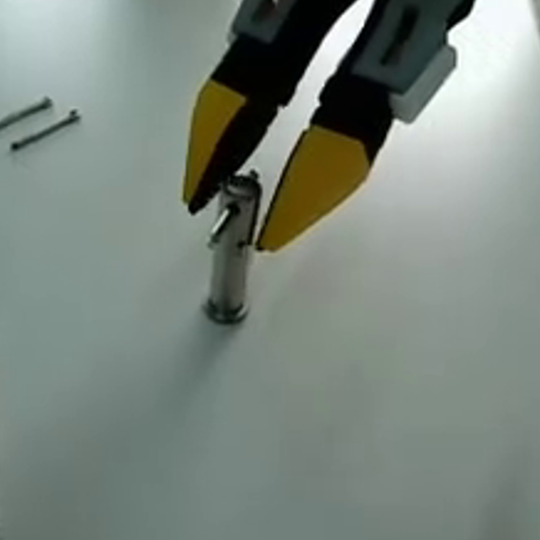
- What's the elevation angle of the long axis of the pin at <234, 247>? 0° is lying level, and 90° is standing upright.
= 85°.
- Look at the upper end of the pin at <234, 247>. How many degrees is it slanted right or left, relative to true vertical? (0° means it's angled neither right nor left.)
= 0°.
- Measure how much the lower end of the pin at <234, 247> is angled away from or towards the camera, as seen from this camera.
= 40° away.
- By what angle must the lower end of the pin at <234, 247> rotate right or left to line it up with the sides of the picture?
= Turn it 8° right.
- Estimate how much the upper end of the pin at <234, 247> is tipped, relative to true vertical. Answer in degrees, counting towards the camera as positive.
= -5
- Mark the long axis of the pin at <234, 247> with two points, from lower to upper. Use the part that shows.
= <223, 324> and <245, 170>
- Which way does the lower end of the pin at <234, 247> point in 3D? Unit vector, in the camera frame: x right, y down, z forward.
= [-0.15, 0.74, 0.66]
